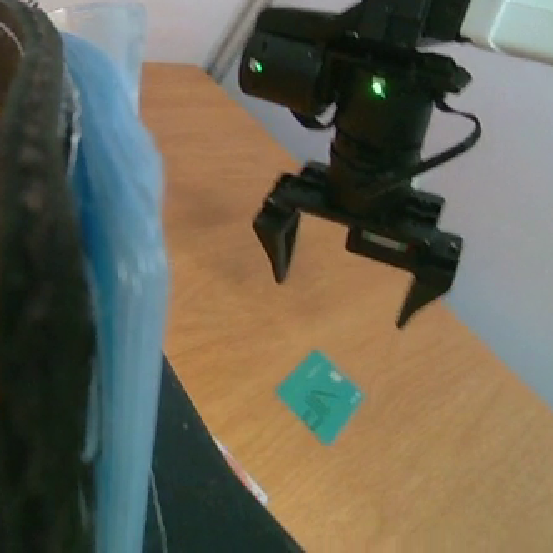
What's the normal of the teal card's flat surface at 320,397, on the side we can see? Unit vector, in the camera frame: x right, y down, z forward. x=0.55, y=-0.65, z=-0.53
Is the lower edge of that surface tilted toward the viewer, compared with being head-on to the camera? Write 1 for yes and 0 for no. 1
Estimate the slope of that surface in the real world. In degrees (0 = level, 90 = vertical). 0 degrees
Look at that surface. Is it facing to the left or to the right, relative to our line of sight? right
